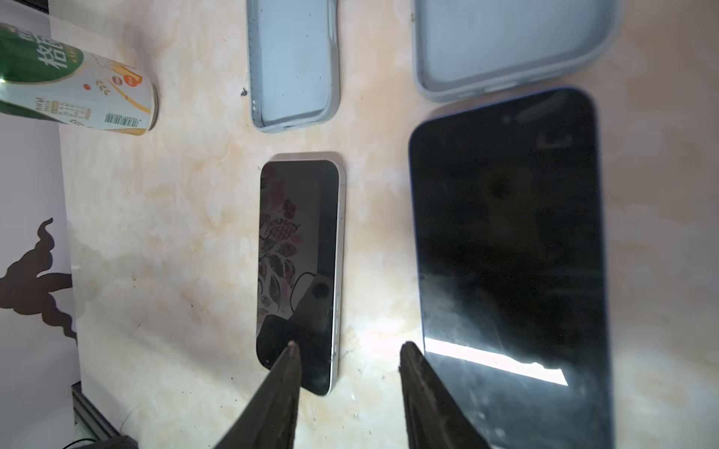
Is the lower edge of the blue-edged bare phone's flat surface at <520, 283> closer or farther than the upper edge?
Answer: farther
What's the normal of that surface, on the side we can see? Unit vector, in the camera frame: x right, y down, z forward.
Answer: x=-0.51, y=0.10, z=-0.86
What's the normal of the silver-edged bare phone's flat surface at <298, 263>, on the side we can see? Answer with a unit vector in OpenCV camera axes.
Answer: x=-0.48, y=0.08, z=-0.88
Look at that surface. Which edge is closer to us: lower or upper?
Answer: upper
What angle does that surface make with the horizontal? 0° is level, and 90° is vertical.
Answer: 1 deg
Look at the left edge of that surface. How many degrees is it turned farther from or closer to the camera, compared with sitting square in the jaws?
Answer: farther by 30 deg
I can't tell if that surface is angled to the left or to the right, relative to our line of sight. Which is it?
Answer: left
